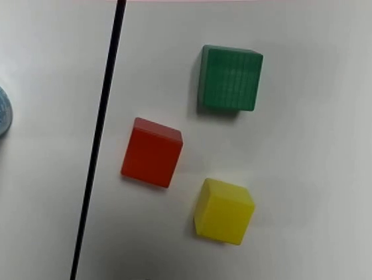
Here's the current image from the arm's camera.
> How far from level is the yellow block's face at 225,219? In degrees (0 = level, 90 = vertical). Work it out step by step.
Normal (right, down, forward): x=0.04, y=0.26, z=-0.97
Up: x=0.05, y=0.25, z=-0.97
Result: 1 degree
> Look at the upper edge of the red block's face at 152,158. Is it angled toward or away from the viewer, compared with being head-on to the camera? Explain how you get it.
Normal (right, down, forward): x=0.04, y=0.28, z=-0.96
Result: toward the viewer
